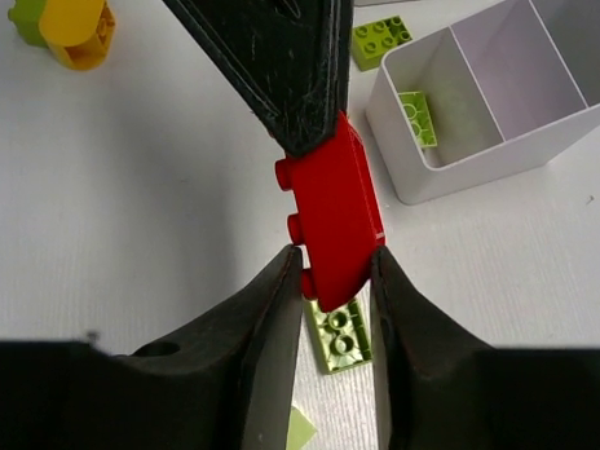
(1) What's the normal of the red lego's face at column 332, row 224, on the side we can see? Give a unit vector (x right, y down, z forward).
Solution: [-0.14, 0.05, -0.99]
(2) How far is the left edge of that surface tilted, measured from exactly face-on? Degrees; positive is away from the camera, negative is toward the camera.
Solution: 4
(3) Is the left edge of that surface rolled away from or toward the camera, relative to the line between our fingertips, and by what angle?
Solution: 2° away
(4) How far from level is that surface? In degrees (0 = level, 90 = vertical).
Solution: 23°
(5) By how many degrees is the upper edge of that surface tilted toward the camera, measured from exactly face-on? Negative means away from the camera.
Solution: 3
